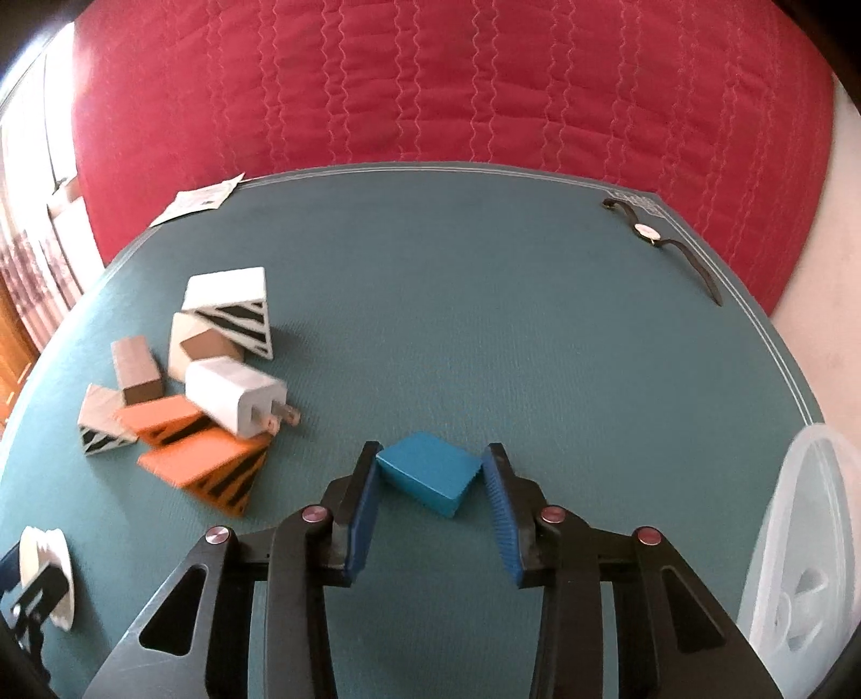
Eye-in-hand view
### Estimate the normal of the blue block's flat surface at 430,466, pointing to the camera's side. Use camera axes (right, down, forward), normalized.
x=0.16, y=-0.84, z=-0.53

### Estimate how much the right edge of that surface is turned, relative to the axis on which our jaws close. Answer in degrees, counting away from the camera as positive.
9

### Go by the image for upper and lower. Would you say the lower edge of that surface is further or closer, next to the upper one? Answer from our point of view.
Closer

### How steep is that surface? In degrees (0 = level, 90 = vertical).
18°

